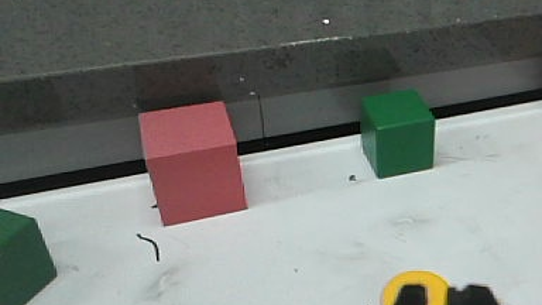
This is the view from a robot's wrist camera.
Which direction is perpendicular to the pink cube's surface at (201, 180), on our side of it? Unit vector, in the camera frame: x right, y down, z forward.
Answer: [0.19, 0.56, -0.81]
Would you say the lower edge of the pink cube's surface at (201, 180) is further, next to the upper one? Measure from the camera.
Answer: Yes
